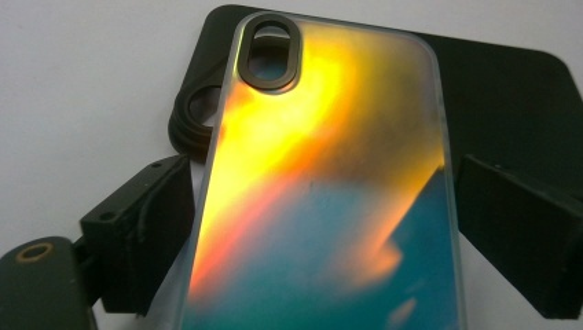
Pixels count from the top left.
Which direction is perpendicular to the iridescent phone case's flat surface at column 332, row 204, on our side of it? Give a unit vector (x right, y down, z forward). (0.10, -0.39, -0.92)
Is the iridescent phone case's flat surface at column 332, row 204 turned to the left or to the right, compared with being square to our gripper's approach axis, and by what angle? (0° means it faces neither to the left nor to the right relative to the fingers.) to the right by 7°
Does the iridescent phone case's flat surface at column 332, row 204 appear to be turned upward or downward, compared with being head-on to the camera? upward
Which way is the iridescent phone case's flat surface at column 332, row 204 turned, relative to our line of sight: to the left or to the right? to the right
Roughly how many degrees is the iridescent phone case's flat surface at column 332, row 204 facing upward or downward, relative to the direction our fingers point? upward by 42°
